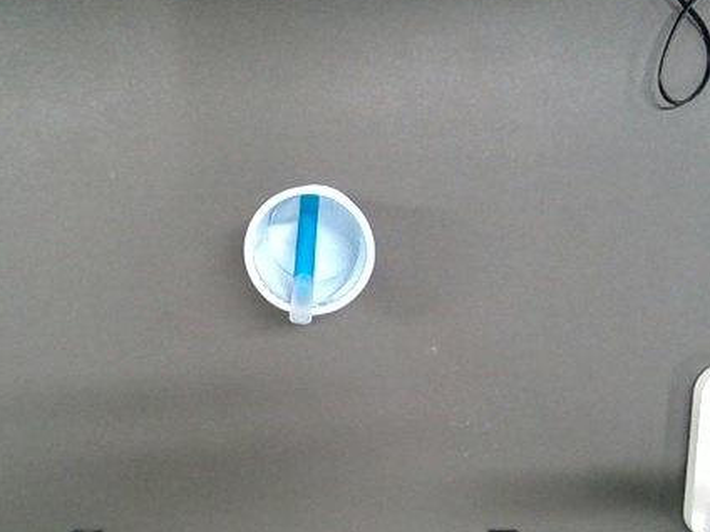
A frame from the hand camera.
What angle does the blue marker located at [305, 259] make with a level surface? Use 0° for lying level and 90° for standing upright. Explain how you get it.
Ends: lower [300, 323]; upper [309, 194]
Axis, upper to lower (right, down, forward): (-0.01, 0.76, -0.65)
Up: (0.01, 0.13, -0.99)
Result: 48°
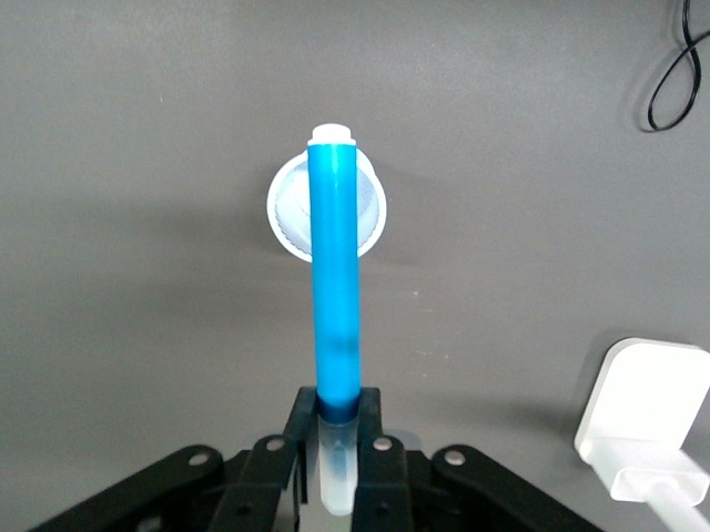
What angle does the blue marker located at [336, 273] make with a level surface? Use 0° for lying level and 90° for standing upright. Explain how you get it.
Ends: upper [331, 124]; lower [341, 423]
Axis, lower to upper (right, down, forward): (-0.02, -0.97, -0.23)
Up: (-0.01, 0.33, -0.94)
Result: 6°
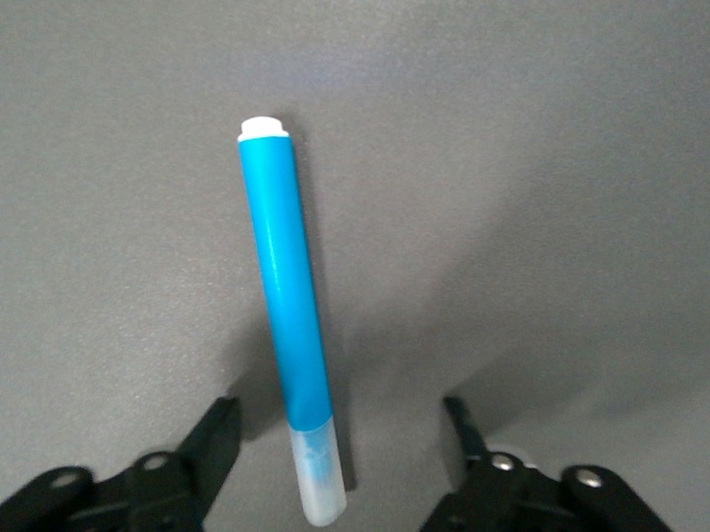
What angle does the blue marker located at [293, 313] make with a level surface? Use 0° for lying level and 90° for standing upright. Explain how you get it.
Ends: upper [261, 116]; lower [328, 524]
Axis, lower to upper (right, down, forward): (-0.13, -0.97, -0.20)
Up: (-0.05, 0.17, -0.98)
Result: 2°
